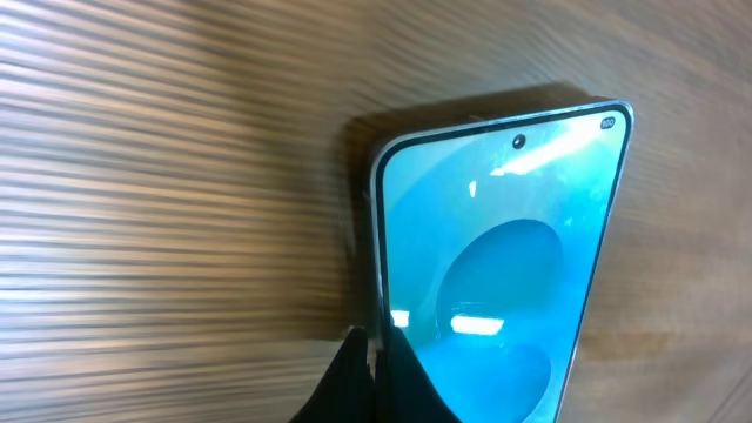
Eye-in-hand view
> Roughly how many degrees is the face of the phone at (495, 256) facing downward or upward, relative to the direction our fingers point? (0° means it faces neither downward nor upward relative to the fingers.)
2° up
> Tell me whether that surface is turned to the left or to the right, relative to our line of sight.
Right
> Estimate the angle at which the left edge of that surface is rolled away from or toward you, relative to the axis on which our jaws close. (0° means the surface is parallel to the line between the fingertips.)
22° toward
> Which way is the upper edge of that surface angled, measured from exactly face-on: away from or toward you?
Toward
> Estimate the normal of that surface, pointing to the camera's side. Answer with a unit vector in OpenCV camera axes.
x=0.36, y=0.38, z=-0.85
